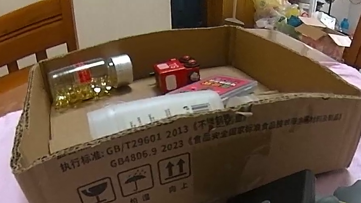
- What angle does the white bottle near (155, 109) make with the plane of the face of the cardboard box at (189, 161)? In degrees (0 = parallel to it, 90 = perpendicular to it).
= 1°
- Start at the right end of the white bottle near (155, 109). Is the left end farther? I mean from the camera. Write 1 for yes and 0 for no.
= 0
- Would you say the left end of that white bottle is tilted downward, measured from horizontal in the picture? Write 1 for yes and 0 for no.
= 1
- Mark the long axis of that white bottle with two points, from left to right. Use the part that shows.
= (89, 126) and (222, 98)
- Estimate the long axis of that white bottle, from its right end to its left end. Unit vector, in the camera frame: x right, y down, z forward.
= (-0.93, 0.17, -0.33)
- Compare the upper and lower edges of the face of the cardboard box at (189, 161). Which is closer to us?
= Upper
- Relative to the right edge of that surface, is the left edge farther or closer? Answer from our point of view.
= Closer
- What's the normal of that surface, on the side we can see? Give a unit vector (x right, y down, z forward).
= (0.35, 0.39, -0.85)
